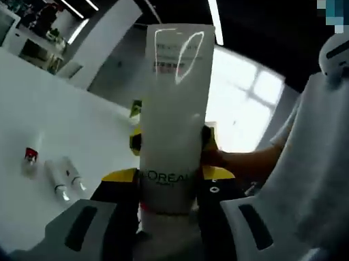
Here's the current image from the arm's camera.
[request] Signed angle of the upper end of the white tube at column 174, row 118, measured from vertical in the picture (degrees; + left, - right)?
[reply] -5
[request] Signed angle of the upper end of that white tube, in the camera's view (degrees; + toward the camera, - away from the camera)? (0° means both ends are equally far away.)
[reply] 9
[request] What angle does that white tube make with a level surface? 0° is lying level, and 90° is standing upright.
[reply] 62 degrees
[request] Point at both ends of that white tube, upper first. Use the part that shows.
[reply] column 182, row 22 and column 164, row 213
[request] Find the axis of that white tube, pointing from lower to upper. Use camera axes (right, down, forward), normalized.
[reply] x=0.09, y=-0.98, z=-0.18
